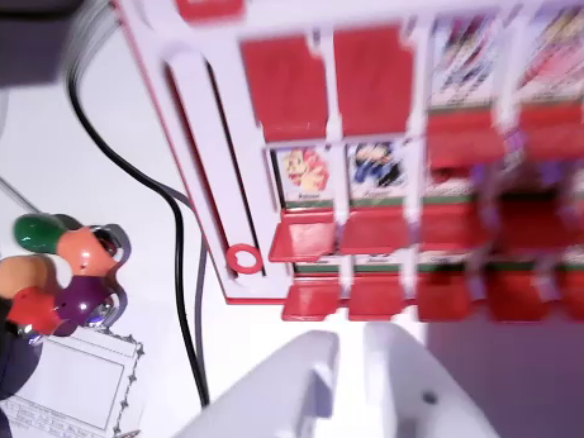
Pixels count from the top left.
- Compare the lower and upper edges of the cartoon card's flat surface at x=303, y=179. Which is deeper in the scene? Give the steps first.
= Normal (right, down, forward): (-0.21, 0.58, -0.79)
Result: Lower.
